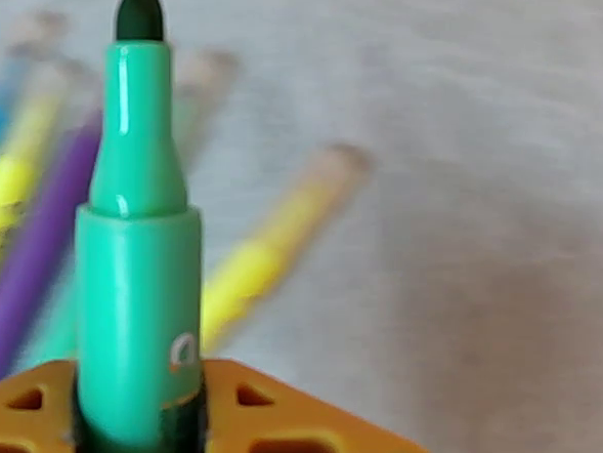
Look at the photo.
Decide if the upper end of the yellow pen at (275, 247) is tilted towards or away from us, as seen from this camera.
Away
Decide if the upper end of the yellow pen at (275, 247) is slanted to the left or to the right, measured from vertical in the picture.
Right
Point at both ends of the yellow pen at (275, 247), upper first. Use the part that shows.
(355, 147) and (191, 342)
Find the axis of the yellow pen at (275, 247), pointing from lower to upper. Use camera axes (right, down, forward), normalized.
(0.61, -0.76, 0.22)
